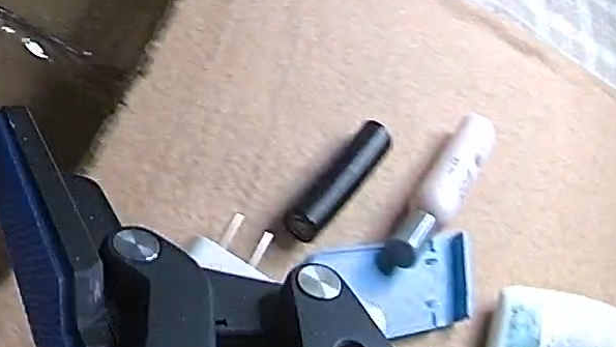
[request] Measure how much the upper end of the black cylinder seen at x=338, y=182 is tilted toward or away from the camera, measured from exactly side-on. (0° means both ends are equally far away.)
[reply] 31° away
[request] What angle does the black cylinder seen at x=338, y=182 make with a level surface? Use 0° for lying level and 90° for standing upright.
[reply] 3°
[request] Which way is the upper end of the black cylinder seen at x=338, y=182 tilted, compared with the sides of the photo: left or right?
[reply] Right
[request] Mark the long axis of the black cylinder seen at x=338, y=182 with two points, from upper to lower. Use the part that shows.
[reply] x=382, y=125 and x=291, y=235
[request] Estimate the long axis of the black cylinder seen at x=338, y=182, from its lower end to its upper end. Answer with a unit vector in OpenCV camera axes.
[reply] (0.60, -0.63, 0.50)
